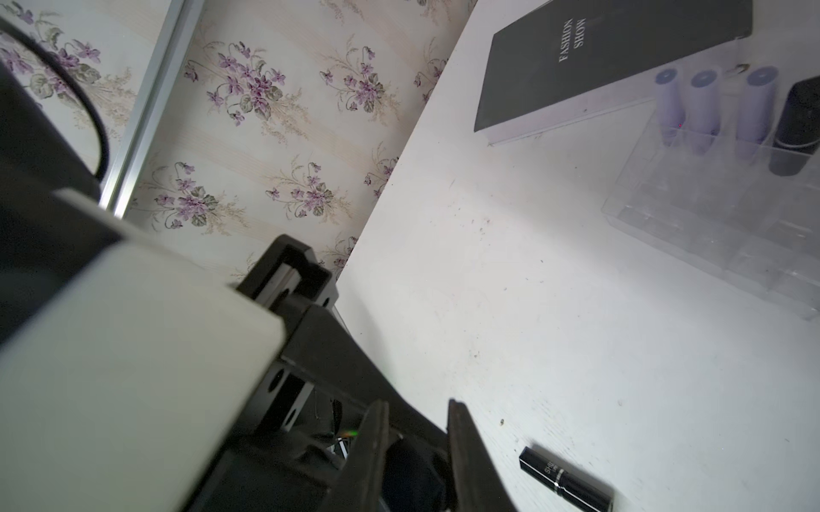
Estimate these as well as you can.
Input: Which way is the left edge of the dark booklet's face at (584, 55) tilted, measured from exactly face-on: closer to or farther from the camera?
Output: Farther.
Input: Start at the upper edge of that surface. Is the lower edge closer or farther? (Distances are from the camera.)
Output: Closer.
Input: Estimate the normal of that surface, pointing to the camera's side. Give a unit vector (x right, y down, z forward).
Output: [-0.70, -0.30, -0.65]
